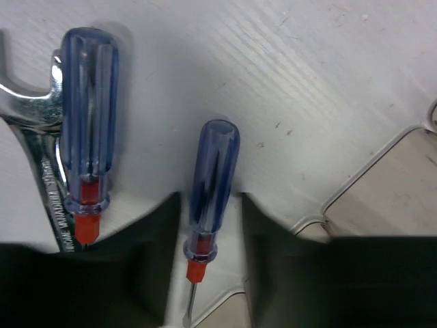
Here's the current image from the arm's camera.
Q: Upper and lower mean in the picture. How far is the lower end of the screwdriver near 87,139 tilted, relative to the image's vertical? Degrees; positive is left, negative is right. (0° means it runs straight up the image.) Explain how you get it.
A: Ends: lower 85,244; upper 90,27
Result: 1
